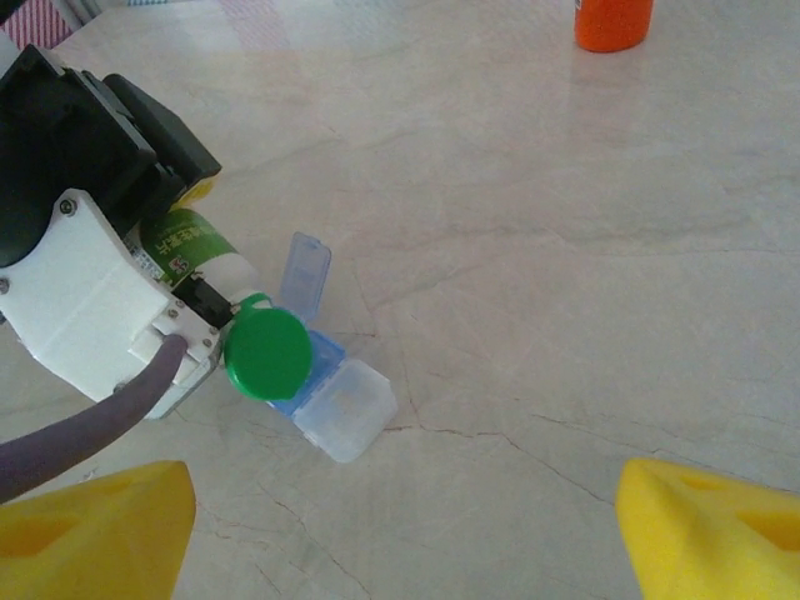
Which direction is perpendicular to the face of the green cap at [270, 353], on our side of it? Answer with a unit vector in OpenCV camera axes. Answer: [0.44, -0.01, -0.90]
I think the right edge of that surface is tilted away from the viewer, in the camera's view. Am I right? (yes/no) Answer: yes
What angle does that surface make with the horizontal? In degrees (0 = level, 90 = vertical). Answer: 52 degrees
